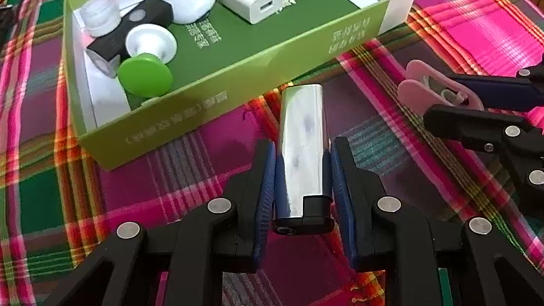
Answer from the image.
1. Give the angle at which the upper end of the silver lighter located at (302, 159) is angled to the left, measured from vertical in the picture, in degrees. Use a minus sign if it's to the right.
2
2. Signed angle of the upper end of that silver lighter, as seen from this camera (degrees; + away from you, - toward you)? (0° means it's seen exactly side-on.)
34
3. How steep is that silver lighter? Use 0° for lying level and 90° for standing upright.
8 degrees
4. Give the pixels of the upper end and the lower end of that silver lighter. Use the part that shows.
(299, 84) and (305, 235)
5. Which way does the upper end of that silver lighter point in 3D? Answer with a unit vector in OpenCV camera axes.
x=0.03, y=-0.84, z=0.55
